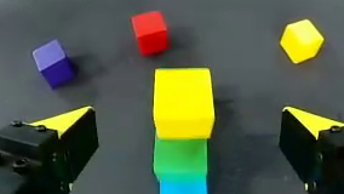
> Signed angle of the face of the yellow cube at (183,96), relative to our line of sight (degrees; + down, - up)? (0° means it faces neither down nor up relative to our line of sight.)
-30
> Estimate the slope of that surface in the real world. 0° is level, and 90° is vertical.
0°.
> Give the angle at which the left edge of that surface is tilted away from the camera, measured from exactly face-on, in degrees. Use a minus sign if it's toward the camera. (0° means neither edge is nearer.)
1
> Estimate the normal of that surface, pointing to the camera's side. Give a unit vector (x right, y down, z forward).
[-0.05, -0.50, -0.86]
